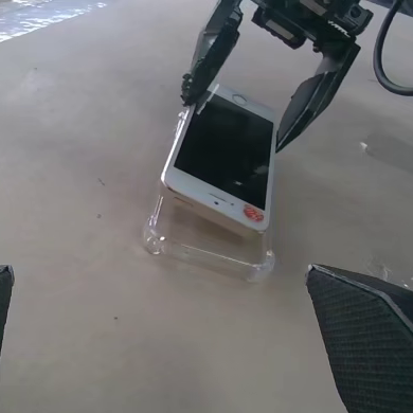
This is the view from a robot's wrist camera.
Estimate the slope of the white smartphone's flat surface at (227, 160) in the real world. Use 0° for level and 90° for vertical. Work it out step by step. Normal (right, down, forward): [0.37, -0.68, -0.64]
Up: [0.33, -0.75, -0.58]
Result: 6 deg
